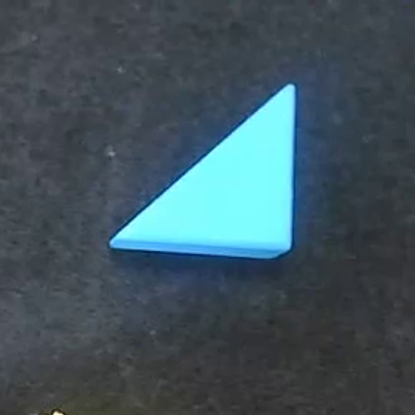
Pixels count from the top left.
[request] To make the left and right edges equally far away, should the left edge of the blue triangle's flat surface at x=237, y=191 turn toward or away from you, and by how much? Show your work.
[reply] Normal (right, down, forward): [0.36, -0.18, -0.92]
Result: Turn it away from me by 23°
